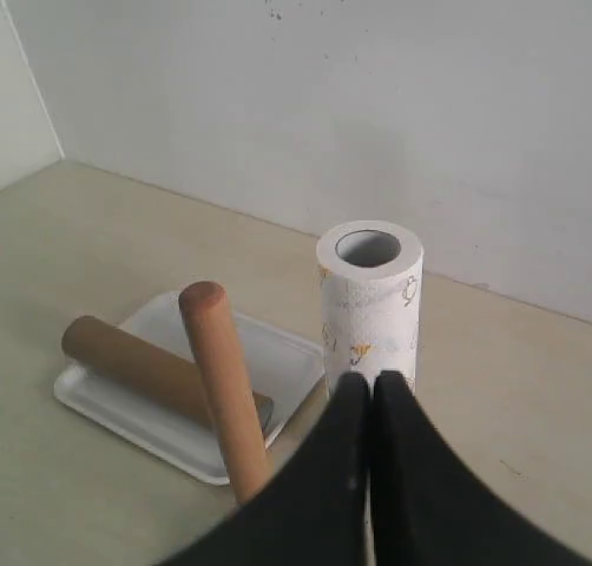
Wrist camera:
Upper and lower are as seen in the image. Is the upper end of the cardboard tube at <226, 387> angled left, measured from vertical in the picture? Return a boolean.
true
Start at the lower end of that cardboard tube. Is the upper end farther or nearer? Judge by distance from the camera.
nearer
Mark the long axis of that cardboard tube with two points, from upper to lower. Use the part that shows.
<196, 282> and <256, 498>
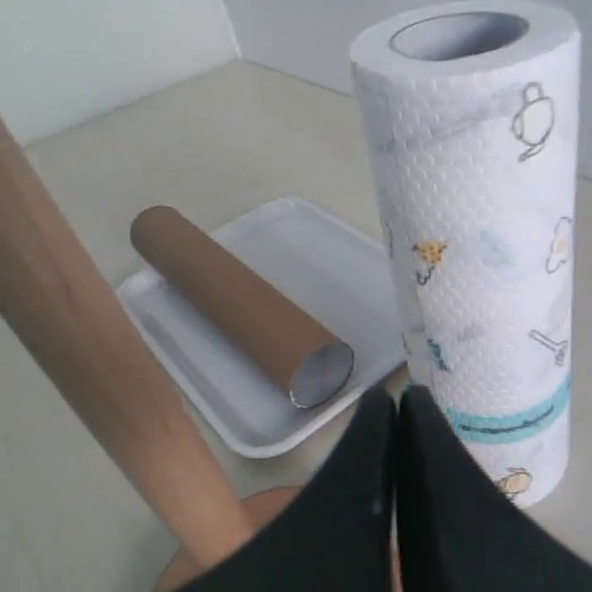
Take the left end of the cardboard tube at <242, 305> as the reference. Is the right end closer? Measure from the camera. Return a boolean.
true
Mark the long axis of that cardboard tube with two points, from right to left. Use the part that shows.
<338, 391> and <139, 214>
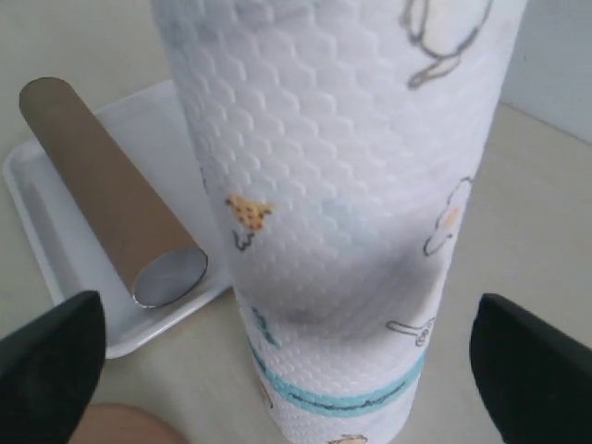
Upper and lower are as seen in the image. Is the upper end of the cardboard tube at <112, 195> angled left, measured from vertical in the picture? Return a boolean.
true
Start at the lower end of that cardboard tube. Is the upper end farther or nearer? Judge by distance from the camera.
farther
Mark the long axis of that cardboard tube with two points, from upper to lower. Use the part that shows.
<39, 78> and <178, 298>
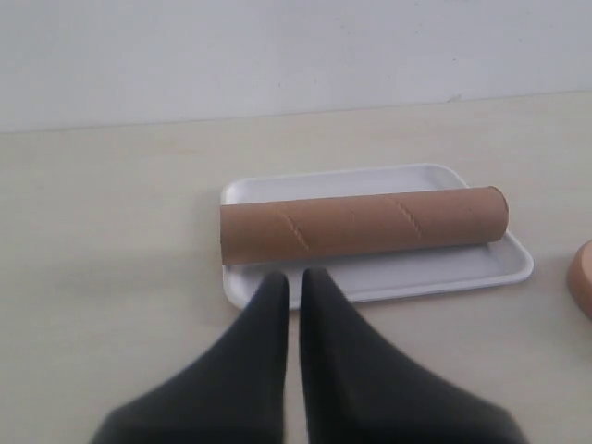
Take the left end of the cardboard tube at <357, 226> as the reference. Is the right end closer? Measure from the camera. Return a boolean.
false
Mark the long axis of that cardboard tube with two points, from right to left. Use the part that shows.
<508, 216> and <220, 235>
